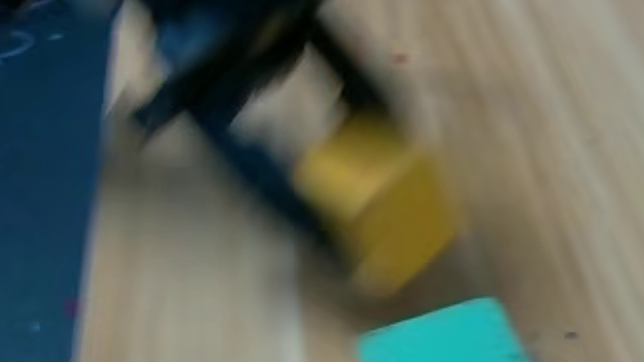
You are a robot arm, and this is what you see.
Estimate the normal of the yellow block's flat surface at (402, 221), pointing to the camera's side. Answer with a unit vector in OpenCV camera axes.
[0.58, 0.23, -0.78]
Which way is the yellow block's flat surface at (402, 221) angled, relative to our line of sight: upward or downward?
Down
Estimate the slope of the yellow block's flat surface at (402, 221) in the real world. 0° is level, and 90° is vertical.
85 deg
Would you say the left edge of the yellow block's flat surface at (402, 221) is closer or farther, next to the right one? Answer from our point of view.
Closer
